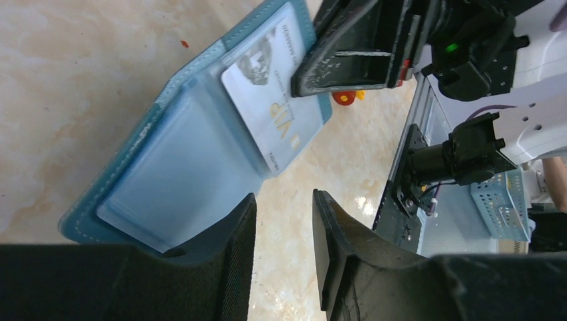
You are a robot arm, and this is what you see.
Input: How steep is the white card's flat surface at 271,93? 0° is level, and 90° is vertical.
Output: 32 deg.
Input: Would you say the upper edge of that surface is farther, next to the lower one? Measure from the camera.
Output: No.
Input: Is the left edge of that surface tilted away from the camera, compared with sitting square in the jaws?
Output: No.
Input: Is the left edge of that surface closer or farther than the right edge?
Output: Closer.
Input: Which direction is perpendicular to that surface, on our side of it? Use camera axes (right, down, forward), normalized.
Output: x=0.75, y=0.33, z=-0.57
